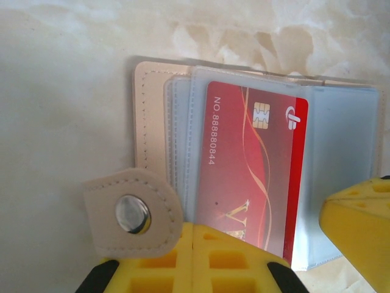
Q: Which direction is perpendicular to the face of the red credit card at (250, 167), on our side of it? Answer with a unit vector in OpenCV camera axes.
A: x=0.42, y=0.05, z=-0.90
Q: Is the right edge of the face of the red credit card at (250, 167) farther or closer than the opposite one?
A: Farther
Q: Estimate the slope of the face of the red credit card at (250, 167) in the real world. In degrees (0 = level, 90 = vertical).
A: 2 degrees
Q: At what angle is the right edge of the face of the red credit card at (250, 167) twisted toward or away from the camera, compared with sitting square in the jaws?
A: Away from the camera by 25 degrees
